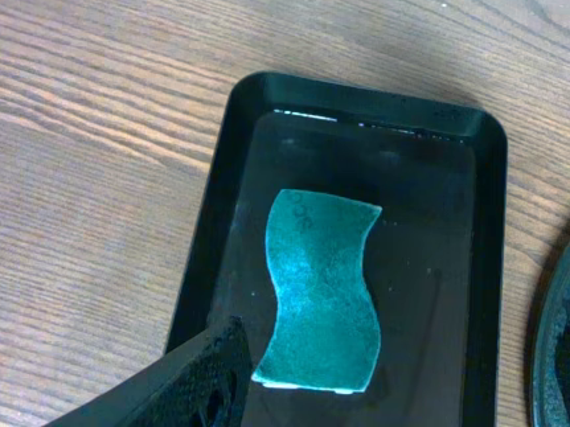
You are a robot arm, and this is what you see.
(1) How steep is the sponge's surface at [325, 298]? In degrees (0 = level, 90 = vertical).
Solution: 2 degrees
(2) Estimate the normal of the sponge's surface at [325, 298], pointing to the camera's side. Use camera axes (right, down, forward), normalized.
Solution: x=-0.14, y=-0.23, z=-0.96
